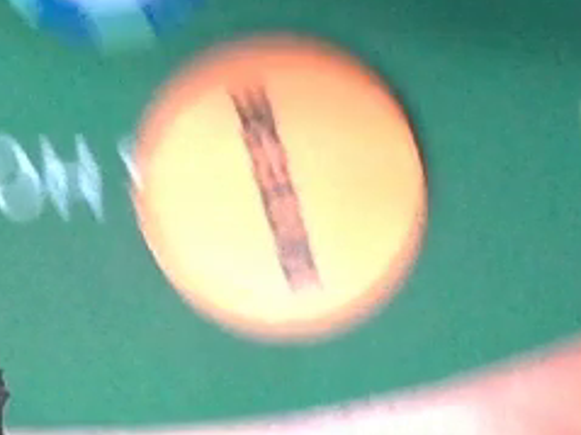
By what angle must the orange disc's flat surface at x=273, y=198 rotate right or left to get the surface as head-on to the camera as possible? turn it 7 degrees right
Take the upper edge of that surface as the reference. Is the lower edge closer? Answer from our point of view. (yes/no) no
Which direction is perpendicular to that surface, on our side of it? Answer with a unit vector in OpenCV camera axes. (-0.10, 0.30, -0.95)
